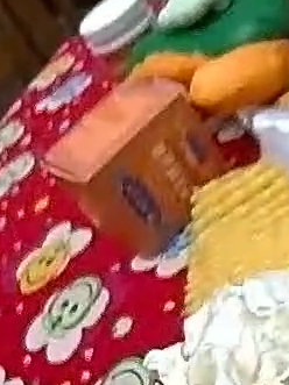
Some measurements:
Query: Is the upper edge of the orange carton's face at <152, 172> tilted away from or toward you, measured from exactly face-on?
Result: Toward.
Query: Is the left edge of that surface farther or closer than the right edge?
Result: Closer.
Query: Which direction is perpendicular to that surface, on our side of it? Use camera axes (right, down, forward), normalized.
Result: [0.45, 0.21, -0.87]
